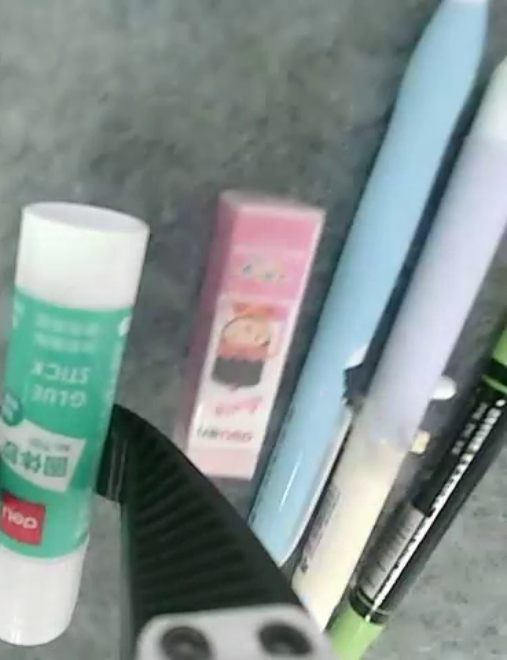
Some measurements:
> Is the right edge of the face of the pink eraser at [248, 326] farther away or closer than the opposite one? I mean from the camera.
farther away
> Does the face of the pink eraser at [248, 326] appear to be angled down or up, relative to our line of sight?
down
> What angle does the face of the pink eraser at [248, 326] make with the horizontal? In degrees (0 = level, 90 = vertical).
0°
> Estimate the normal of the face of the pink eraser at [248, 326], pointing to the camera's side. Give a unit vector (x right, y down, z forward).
x=0.21, y=0.38, z=-0.90
